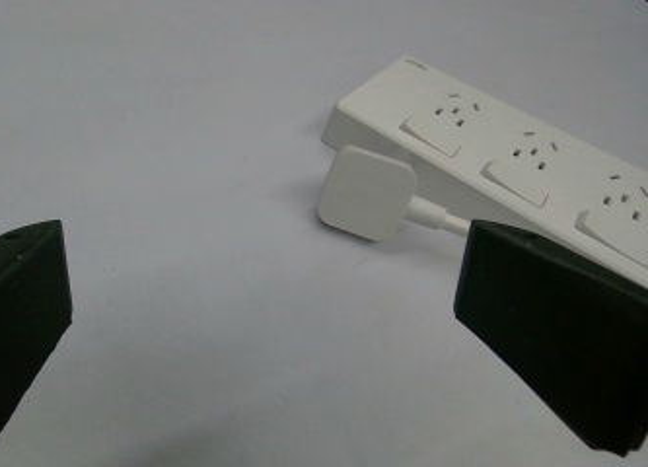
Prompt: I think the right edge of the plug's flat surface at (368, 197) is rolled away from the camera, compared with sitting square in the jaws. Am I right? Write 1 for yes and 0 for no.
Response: 0

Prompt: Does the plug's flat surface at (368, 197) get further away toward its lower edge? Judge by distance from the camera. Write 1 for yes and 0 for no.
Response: 1

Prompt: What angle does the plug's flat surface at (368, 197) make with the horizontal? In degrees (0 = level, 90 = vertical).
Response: 64°.

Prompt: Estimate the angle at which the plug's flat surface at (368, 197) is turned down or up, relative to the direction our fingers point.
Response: Down by 5°.

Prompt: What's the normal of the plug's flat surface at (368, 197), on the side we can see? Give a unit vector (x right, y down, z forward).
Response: x=-0.06, y=0.38, z=-0.92

